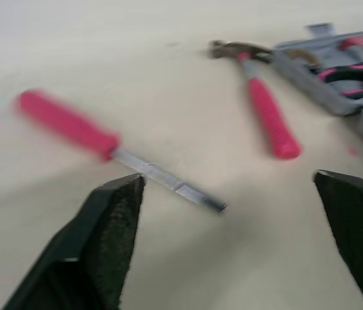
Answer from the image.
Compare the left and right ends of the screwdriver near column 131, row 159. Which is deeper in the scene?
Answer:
the left end
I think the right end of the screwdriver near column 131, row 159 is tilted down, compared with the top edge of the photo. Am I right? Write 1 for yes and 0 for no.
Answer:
1
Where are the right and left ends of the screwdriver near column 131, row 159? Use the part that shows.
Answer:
column 223, row 212 and column 19, row 95
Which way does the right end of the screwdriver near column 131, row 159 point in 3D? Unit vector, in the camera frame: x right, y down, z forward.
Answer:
(0.84, 0.46, -0.28)
